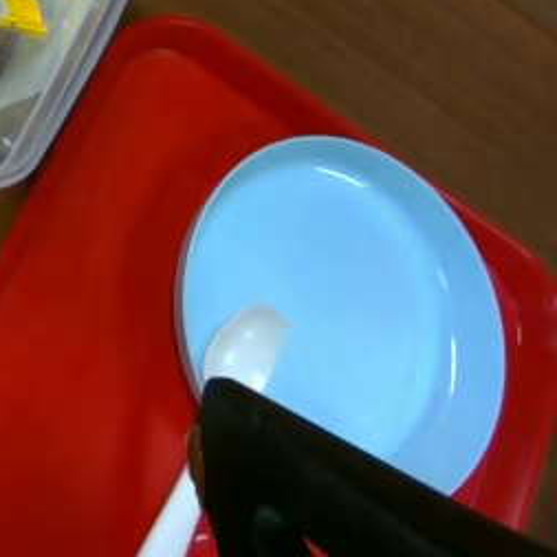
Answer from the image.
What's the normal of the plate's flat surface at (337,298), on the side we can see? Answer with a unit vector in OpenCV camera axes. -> x=0.66, y=-0.07, z=-0.75
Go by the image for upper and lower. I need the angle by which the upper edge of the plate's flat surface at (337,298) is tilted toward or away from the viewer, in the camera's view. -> Away from the viewer by 4 degrees
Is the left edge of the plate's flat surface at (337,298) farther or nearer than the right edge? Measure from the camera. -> Nearer
